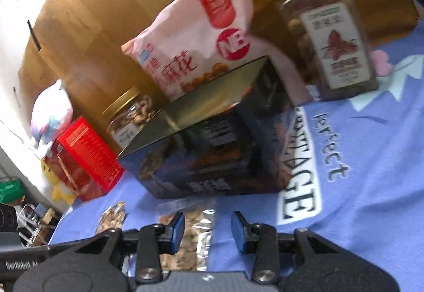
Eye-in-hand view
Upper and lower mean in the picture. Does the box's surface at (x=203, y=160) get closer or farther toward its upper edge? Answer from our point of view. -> Closer.
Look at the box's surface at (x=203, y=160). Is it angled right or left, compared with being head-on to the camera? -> Left.
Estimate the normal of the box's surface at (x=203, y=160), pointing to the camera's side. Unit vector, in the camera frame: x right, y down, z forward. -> x=-0.38, y=0.65, z=-0.66
